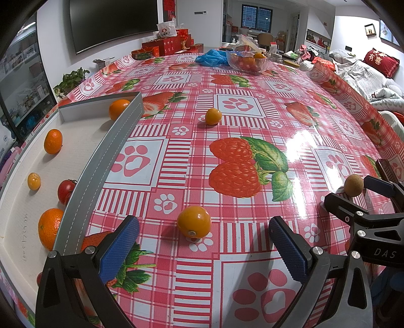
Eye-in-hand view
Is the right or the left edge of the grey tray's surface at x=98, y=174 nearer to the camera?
Left.
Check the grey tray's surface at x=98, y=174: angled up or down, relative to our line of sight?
Down.
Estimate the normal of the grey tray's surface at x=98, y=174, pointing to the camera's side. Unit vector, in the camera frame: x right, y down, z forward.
x=0.99, y=0.13, z=0.01
